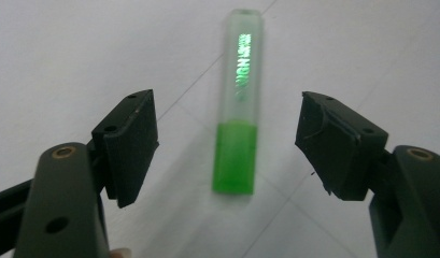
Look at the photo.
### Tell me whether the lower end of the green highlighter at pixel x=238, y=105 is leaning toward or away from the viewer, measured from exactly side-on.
Toward the viewer.

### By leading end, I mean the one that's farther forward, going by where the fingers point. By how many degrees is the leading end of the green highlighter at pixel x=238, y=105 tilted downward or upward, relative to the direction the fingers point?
Upward by 53°.

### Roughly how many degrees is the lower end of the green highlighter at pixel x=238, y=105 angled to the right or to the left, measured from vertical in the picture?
To the left by 5°.

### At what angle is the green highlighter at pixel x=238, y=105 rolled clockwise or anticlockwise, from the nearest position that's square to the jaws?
Clockwise by 8°.

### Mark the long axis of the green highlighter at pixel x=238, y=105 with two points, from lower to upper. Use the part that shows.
x=231, y=194 and x=246, y=9

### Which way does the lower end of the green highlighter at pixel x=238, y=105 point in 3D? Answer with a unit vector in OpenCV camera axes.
(-0.10, 0.94, -0.33)

